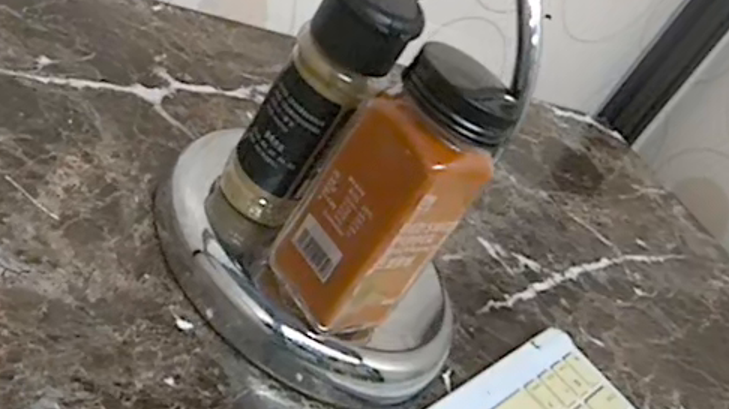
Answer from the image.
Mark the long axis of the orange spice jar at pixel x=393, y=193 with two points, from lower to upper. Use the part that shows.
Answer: x=314, y=325 and x=474, y=59
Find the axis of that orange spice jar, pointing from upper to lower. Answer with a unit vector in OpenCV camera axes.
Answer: [-0.49, 0.77, 0.41]
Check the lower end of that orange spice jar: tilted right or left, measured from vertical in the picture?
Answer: left
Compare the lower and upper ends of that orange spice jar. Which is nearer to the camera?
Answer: upper
